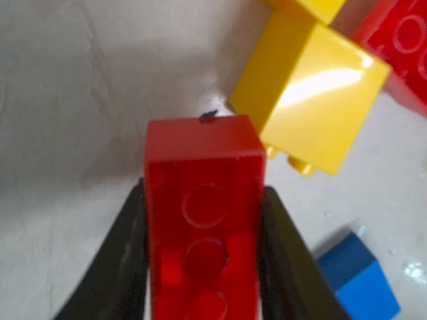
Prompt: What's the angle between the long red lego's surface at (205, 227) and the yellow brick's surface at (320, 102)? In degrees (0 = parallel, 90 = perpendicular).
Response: 8°

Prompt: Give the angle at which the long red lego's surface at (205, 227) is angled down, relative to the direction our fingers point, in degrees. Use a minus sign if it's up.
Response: -20

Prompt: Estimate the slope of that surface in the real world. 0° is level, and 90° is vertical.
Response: 8°

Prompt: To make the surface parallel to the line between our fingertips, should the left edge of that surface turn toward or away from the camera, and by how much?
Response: Turn it away from the camera by 4°

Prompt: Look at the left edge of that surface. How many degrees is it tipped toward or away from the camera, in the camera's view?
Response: Toward by 6°

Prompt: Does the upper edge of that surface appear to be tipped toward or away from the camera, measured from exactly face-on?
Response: Toward

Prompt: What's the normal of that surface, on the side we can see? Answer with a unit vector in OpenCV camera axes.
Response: x=0.10, y=0.46, z=-0.88

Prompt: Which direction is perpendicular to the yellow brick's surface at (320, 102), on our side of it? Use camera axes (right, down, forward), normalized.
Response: x=0.23, y=0.48, z=-0.85

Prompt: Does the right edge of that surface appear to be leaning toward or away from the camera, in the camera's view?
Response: Away

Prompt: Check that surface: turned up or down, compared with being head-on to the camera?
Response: Down

